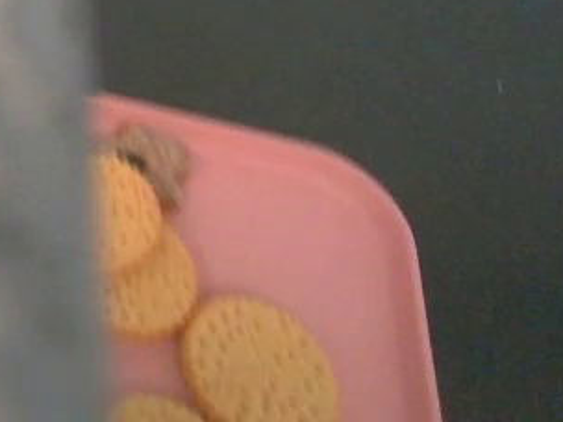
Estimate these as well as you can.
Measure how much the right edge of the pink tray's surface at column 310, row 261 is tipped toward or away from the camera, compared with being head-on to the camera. 25 degrees away
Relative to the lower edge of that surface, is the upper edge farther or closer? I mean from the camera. farther
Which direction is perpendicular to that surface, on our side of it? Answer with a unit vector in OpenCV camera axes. x=0.37, y=-0.45, z=-0.82
